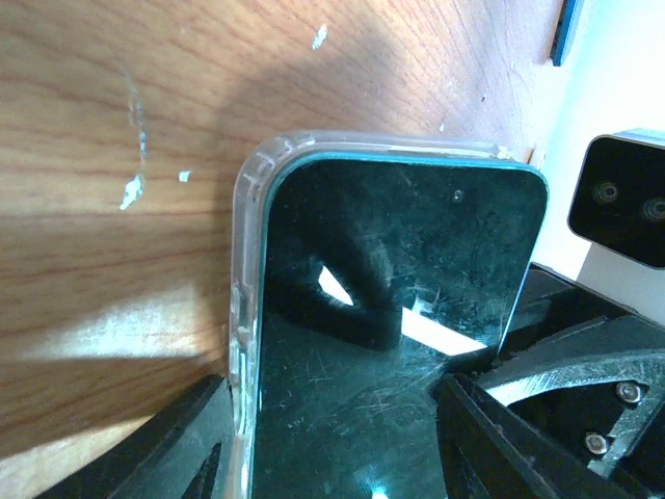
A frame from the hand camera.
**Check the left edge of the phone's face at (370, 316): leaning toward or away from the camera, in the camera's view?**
Toward the camera

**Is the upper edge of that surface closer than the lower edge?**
Yep

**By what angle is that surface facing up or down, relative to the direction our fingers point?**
0°

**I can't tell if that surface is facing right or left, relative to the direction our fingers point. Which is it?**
Right

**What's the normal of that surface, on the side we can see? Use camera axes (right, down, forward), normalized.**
(0.40, 0.38, -0.83)

